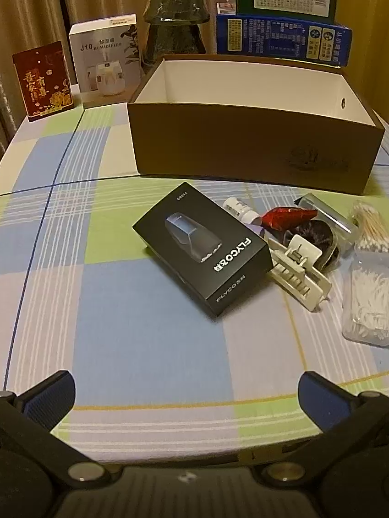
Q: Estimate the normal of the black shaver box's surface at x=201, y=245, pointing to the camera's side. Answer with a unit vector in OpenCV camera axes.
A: (-0.26, -0.48, -0.84)
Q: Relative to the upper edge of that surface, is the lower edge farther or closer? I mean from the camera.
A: Closer.
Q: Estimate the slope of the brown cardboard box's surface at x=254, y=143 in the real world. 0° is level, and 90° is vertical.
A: 88 degrees.
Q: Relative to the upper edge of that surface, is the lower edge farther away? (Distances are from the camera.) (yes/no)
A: Yes.
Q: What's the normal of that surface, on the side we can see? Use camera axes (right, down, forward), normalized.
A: (-0.12, 0.77, -0.62)
